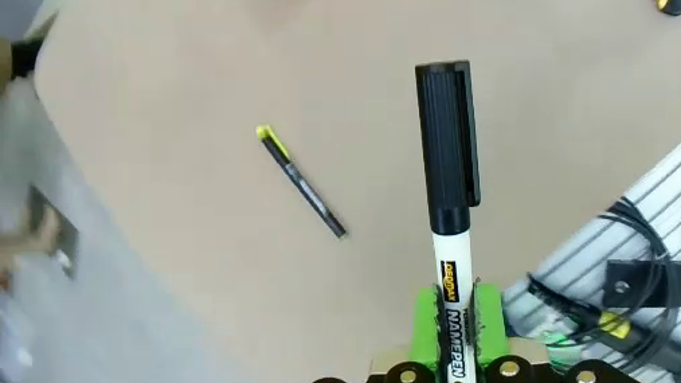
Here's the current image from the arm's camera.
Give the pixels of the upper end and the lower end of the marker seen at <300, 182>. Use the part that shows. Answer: <258, 126> and <343, 237>
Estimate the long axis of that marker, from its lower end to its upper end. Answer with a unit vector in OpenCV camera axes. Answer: [-0.62, -0.79, 0.00]
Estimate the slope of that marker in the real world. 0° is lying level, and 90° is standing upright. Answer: 1 degree
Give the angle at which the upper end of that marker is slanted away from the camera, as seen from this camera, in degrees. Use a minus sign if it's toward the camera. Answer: 4
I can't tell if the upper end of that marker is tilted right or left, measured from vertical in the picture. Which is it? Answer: left
